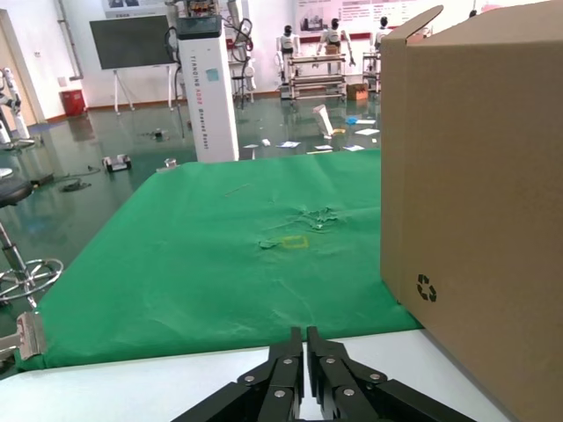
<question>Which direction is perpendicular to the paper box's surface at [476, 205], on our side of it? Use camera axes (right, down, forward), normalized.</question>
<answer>x=-0.95, y=0.20, z=-0.25</answer>
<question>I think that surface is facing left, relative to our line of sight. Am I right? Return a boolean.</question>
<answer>true</answer>
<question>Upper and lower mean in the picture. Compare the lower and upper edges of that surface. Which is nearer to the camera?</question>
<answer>the upper edge</answer>
